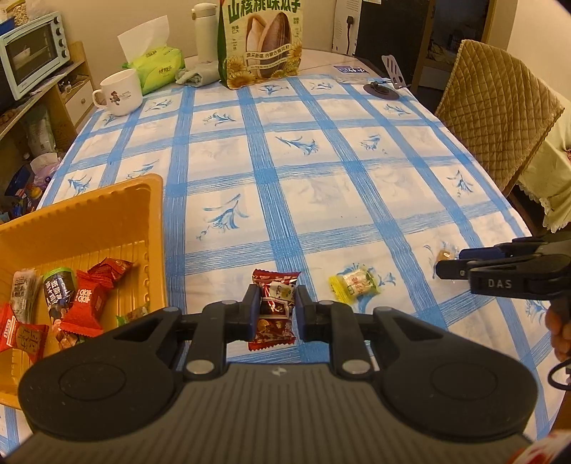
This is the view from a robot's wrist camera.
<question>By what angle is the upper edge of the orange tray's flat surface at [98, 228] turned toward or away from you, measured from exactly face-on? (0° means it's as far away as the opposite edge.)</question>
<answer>38° toward</answer>
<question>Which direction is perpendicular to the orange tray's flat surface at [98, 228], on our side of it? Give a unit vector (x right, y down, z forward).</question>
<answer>x=0.29, y=0.60, z=-0.75</answer>
